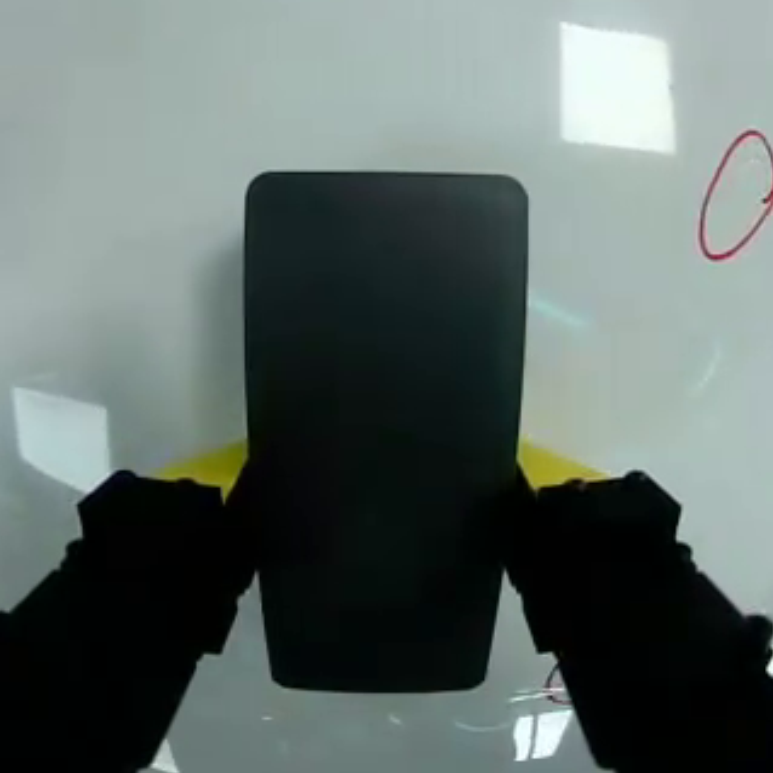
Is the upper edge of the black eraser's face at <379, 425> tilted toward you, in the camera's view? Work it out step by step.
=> Normal (right, down, forward): [0.02, 0.24, -0.97]
Result: Yes
